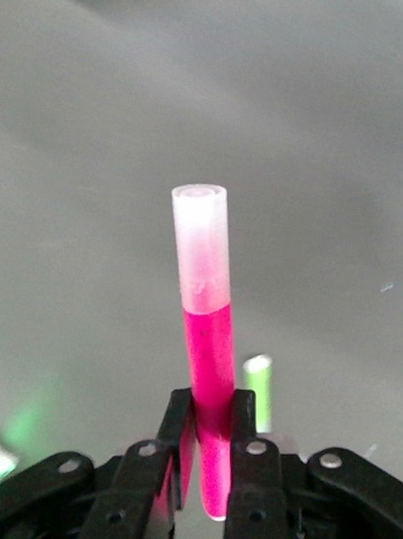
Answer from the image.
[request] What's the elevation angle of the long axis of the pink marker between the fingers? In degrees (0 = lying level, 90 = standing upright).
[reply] 17 degrees
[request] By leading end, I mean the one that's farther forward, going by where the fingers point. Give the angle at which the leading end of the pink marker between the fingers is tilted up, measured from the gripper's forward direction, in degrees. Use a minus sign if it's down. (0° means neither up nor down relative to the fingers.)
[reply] -75
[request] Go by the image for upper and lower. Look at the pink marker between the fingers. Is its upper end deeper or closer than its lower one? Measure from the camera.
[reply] Closer
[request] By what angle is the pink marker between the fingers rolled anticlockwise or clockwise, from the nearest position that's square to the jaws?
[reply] 0 degrees
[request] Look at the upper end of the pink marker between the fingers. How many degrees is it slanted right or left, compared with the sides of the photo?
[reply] Left by 3 degrees
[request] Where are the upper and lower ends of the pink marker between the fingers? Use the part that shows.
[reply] (201,185) and (217,519)
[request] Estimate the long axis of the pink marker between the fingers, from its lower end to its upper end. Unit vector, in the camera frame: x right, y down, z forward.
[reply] x=-0.05, y=-0.94, z=-0.35
